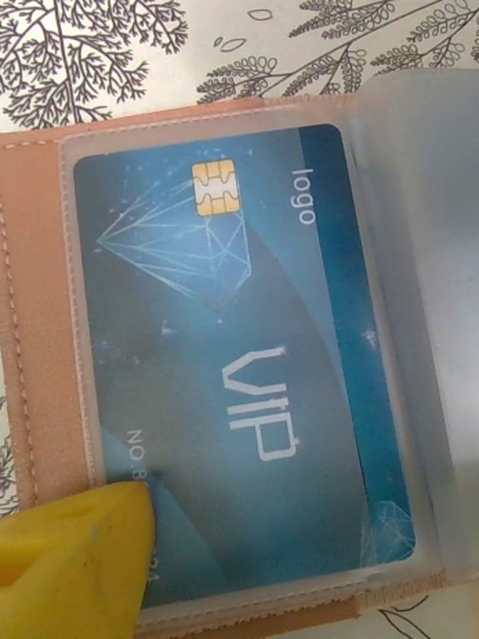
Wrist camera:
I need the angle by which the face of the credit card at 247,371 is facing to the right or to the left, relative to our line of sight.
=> 5 degrees left
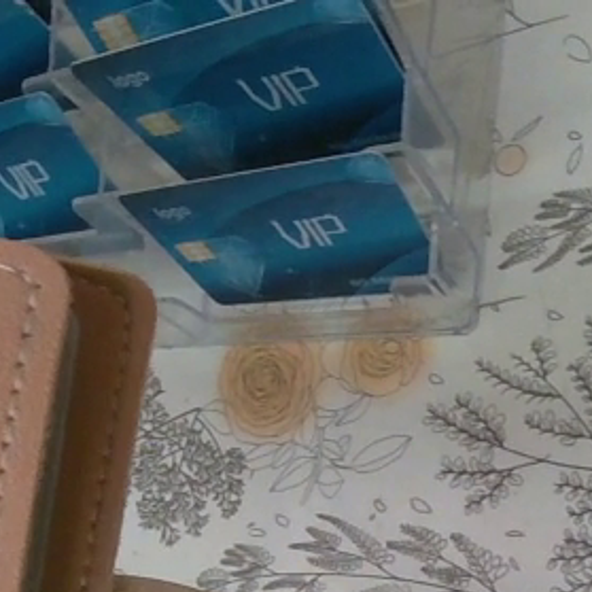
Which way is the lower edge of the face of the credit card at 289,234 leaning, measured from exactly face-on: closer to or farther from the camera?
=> Farther
